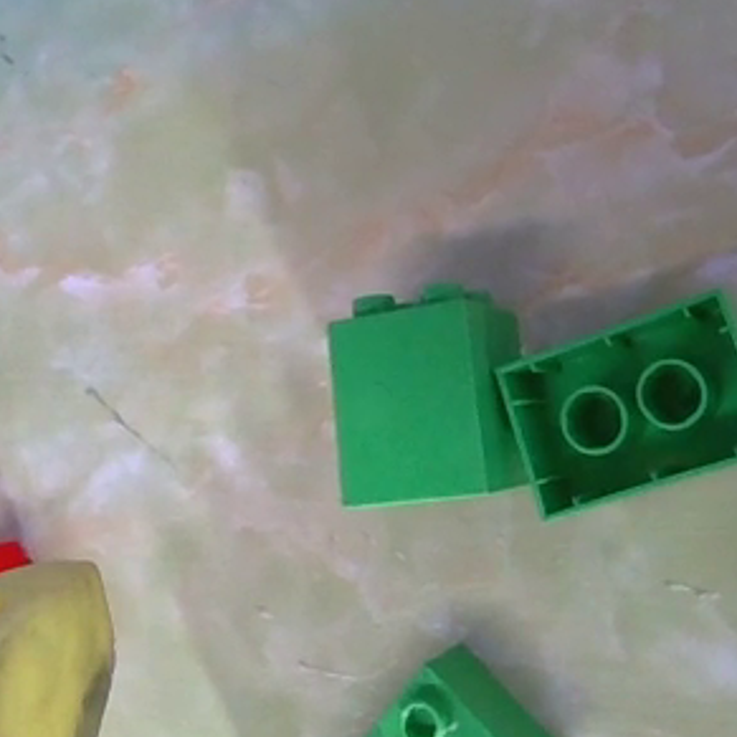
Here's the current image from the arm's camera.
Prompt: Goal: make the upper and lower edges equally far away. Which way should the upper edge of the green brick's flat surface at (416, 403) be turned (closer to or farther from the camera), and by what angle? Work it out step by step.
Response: Normal (right, down, forward): [-0.45, -0.04, -0.89]
Result: turn it 1 degree closer to the camera

